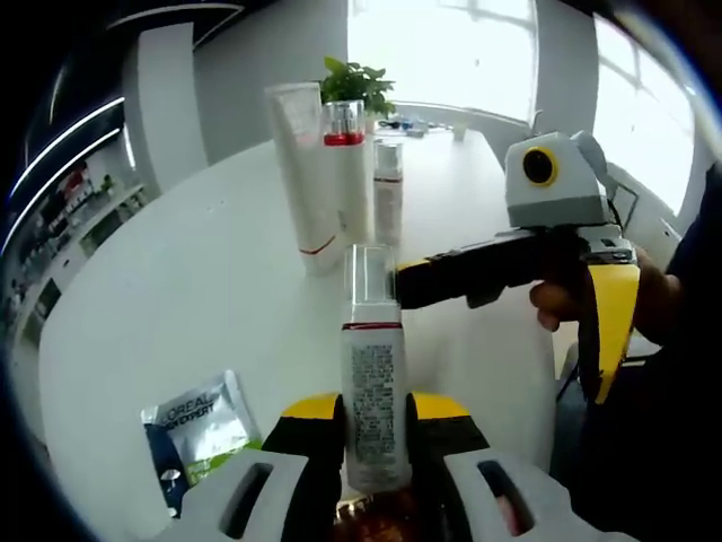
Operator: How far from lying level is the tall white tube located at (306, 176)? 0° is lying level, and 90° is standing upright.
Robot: 87 degrees
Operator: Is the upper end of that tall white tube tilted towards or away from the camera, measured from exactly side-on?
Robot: towards the camera
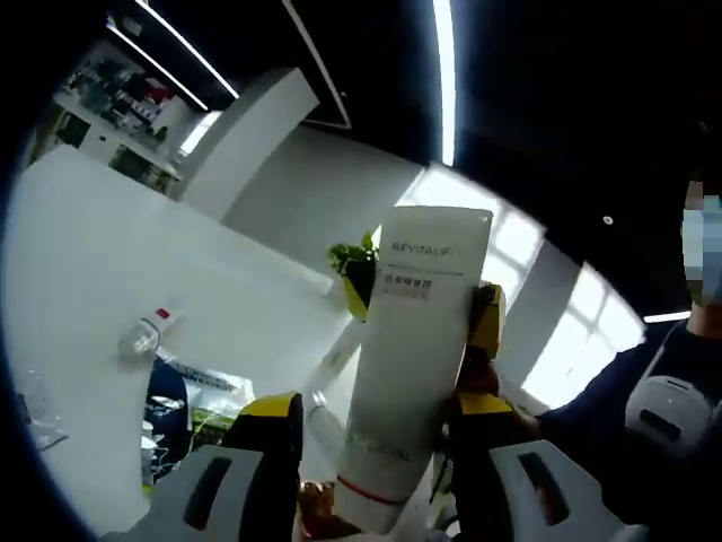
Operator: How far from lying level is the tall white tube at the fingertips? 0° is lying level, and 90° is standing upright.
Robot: 67 degrees
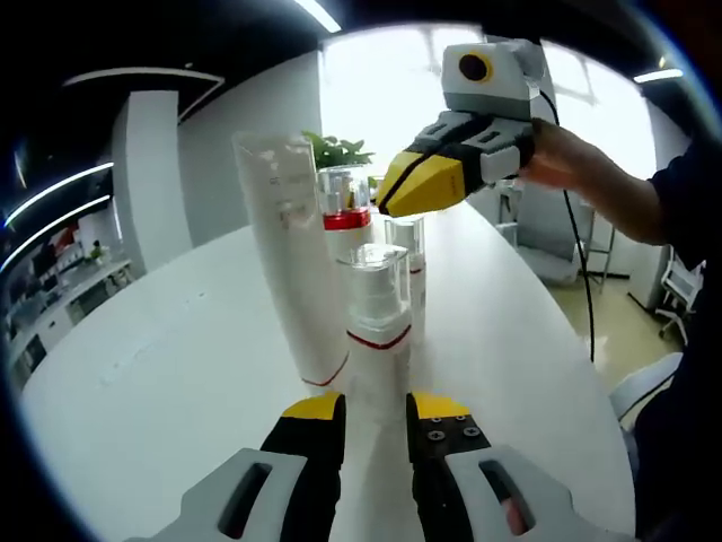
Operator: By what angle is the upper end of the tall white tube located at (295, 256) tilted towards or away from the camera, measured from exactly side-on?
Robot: towards the camera by 17 degrees
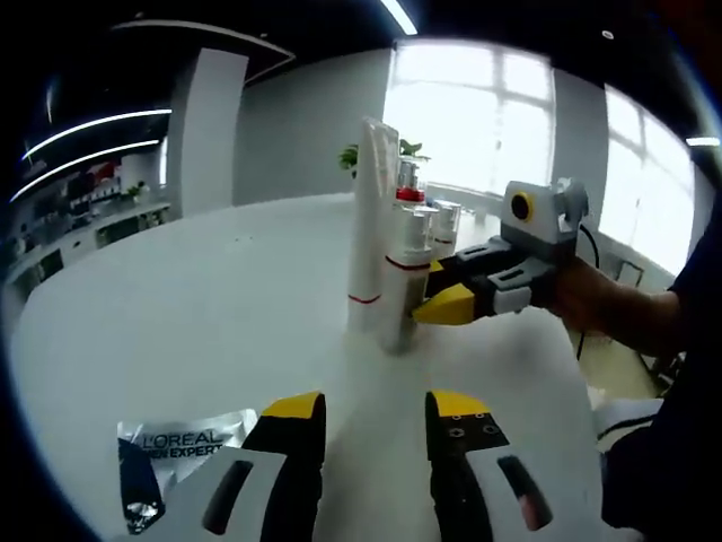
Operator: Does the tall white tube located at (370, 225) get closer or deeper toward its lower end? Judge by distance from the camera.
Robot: deeper
